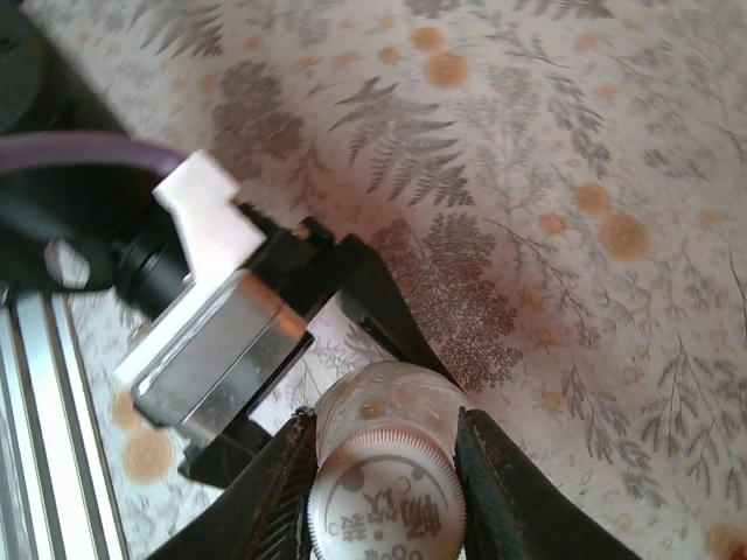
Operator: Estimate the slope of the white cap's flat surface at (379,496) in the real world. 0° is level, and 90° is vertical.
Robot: 5°
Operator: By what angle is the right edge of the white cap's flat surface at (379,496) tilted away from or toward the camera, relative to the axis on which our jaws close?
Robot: 1° toward the camera
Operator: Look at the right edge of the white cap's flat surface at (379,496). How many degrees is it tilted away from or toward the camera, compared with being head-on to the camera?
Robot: 2° toward the camera
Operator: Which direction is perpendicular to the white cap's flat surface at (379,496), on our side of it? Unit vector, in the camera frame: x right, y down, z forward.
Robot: (-0.05, -0.22, -0.97)
